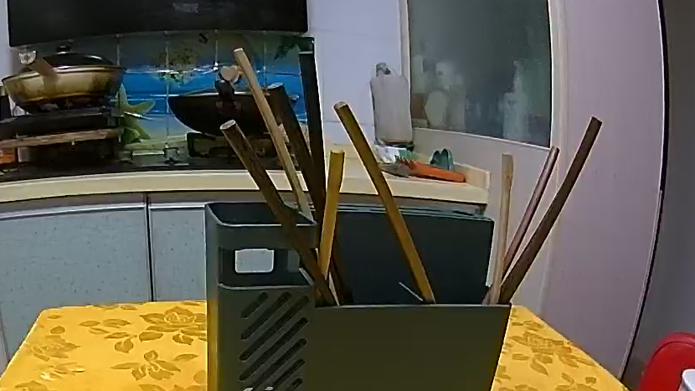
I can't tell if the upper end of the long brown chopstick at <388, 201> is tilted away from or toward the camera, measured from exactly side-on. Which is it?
Toward the camera.

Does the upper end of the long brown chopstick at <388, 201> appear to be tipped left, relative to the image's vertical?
Yes.

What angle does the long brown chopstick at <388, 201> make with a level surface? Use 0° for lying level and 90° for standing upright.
51 deg.

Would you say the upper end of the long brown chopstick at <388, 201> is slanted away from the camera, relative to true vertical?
No.

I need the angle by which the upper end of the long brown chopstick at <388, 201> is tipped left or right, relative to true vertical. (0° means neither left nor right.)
Left by 26 deg.

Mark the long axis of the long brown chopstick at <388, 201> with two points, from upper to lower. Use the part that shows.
<339, 103> and <430, 303>

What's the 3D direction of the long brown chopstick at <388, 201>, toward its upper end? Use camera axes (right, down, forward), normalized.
x=-0.38, y=-0.74, z=-0.56

